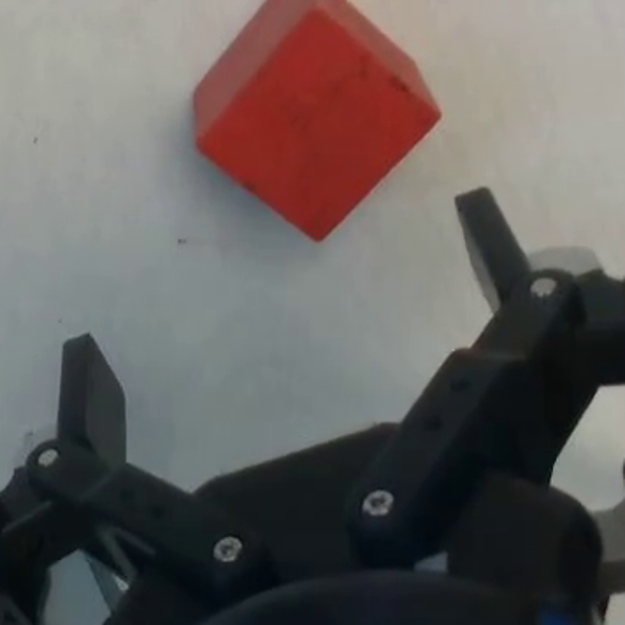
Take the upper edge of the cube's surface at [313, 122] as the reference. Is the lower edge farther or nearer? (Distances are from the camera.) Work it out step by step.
Normal (right, down, forward): x=0.10, y=0.51, z=-0.86
Result: Farther.

